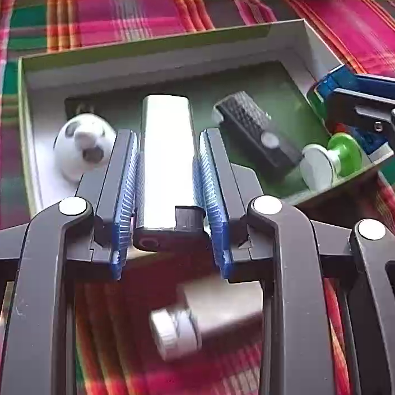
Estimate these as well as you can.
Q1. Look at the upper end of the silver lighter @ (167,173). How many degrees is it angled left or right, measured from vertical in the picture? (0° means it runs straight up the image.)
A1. Left by 1°

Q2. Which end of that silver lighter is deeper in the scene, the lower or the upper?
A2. Upper

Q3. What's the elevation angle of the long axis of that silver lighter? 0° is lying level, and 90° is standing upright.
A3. 14°

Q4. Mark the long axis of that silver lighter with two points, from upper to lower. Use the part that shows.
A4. (166,94) and (168,251)

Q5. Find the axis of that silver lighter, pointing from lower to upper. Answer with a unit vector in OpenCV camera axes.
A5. x=-0.08, y=-0.78, z=0.62

